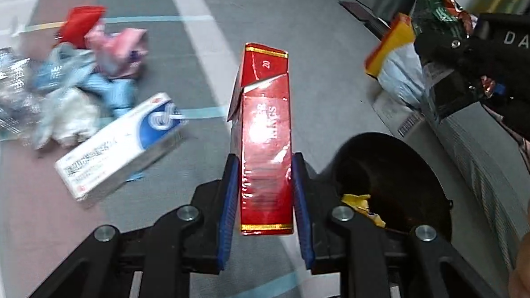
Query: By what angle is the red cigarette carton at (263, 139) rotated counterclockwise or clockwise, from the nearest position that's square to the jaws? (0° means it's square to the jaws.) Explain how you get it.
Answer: Ends: upper (261, 43); lower (266, 236)
Axis, lower to upper (right, down, forward): [-0.03, -0.98, 0.21]
Fingers: [-0.02, -0.45, 0.89]
Result: CCW by 2 degrees
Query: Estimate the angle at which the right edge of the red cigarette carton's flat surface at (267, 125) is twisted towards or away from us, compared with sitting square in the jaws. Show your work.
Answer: Normal (right, down, forward): [0.23, -0.22, -0.95]
Line between the fingertips: [1.00, 0.00, 0.02]
Result: Away by 12 degrees
